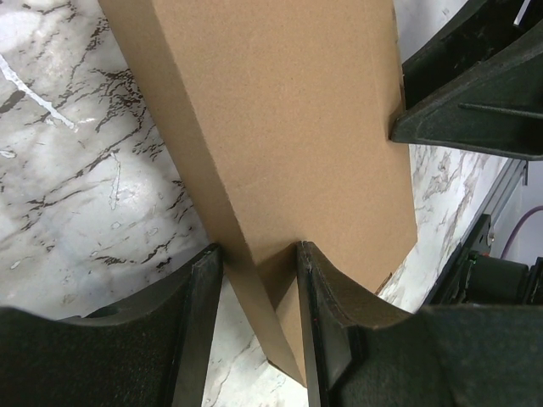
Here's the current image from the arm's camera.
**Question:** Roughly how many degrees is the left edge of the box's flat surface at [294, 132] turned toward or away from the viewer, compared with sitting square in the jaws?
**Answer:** 43 deg toward

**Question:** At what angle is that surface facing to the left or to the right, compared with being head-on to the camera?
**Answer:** 47 deg right

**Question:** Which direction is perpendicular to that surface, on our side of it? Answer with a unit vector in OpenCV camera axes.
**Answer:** [0.68, 0.13, -0.72]

